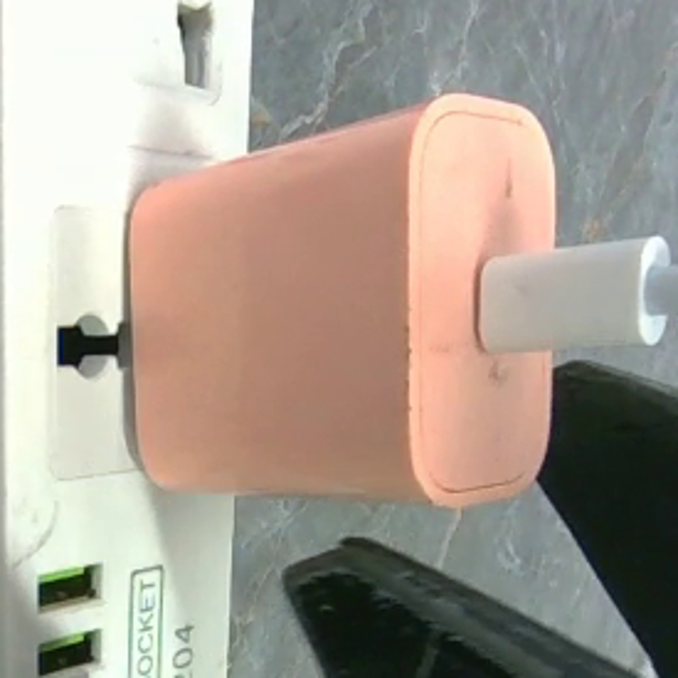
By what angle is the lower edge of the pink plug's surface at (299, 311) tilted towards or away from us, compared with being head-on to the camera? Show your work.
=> Normal (right, down, forward): [-0.51, -0.08, -0.86]
Result: 6° towards
